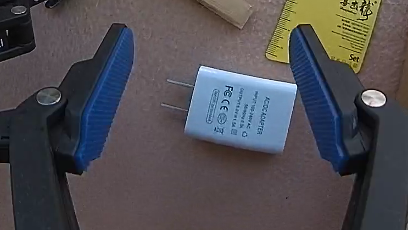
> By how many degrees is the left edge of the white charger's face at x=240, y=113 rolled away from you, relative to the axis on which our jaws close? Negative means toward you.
10
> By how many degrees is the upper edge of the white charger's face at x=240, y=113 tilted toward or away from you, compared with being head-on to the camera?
4° toward me
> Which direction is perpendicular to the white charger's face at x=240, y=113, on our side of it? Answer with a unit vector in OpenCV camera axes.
x=-0.18, y=0.08, z=-0.98
